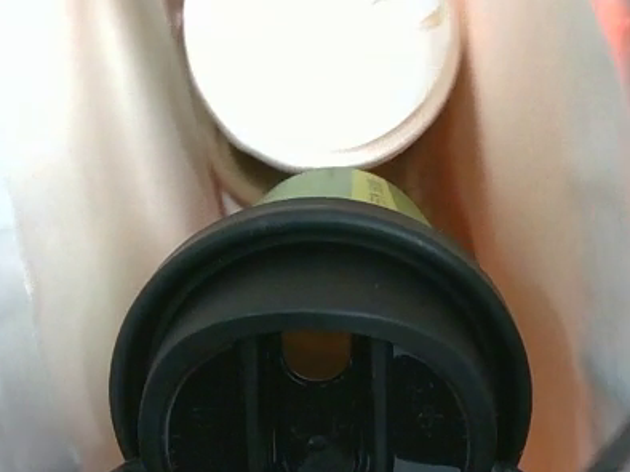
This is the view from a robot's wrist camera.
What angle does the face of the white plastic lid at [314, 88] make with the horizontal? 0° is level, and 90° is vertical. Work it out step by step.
Normal (right, down, forward): [-0.03, -0.02, -1.00]
Up: [-0.10, -0.02, -1.00]
Result: 4 degrees
